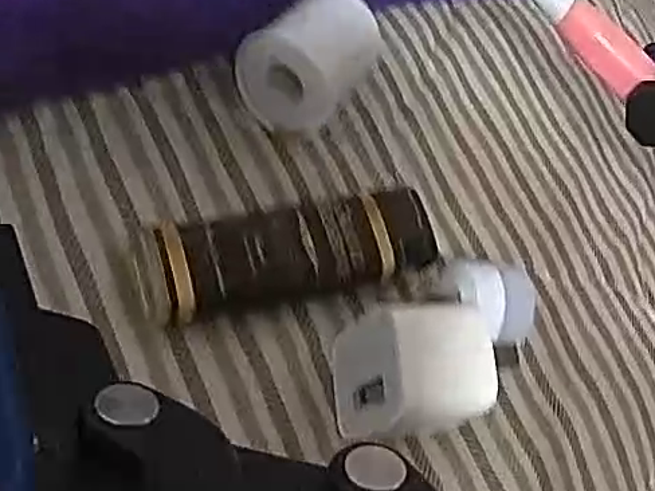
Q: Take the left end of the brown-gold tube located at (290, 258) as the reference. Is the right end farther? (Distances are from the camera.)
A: Yes.
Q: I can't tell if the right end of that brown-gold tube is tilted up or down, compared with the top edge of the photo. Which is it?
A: Up.
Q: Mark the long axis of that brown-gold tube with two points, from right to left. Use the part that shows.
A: (437, 223) and (140, 286)
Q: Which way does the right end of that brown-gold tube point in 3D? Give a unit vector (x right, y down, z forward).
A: [0.81, -0.15, 0.56]
